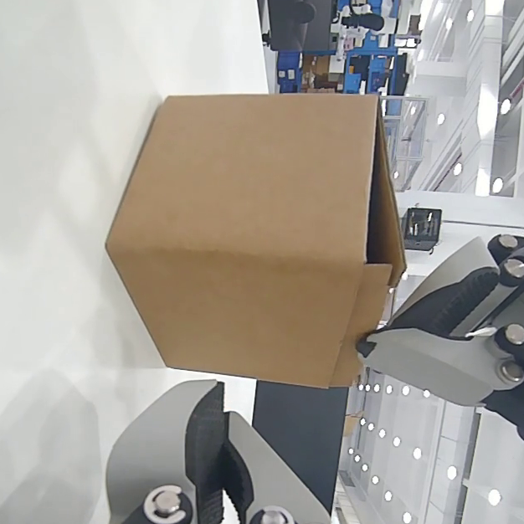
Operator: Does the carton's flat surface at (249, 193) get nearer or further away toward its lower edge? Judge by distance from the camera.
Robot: Nearer
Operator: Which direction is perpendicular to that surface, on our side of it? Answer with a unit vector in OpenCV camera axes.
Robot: (-0.02, -0.67, -0.74)
